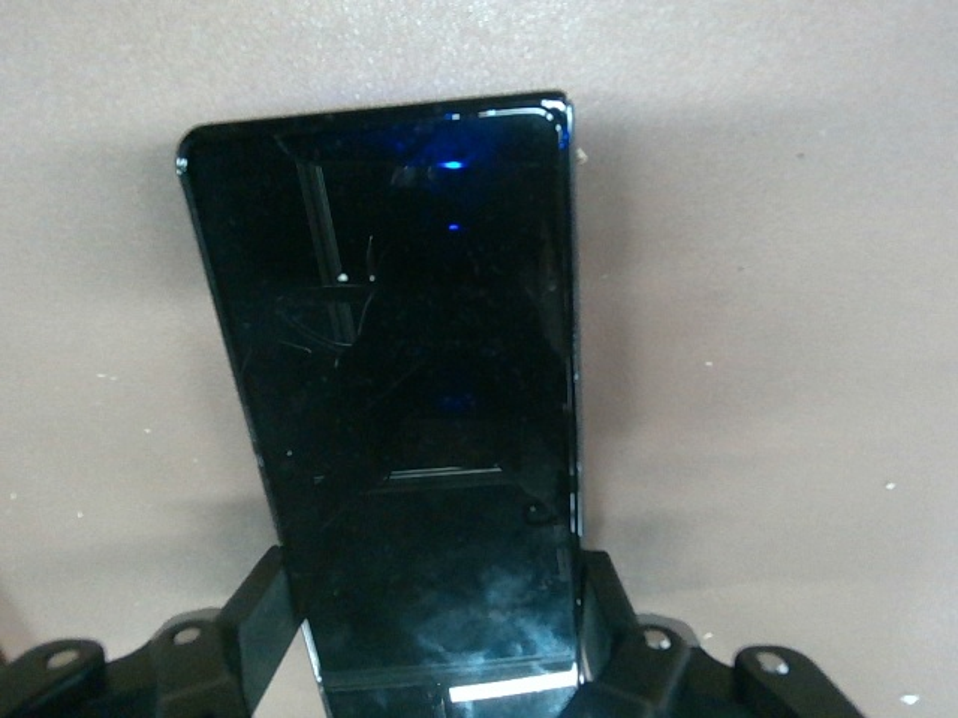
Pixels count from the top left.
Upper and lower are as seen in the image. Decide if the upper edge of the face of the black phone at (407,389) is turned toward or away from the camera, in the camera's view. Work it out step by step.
Normal (right, down, forward): x=-0.01, y=0.38, z=-0.93
Result: toward
